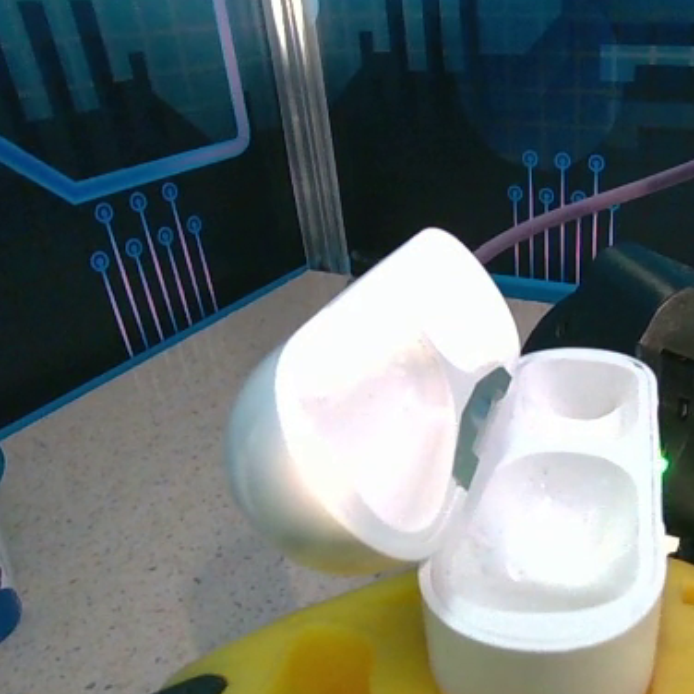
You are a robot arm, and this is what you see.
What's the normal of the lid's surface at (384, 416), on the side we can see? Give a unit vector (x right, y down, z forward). [0.71, -0.52, -0.48]
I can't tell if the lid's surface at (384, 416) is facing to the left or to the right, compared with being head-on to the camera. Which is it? Right.
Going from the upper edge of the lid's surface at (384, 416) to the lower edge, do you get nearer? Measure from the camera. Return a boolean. True
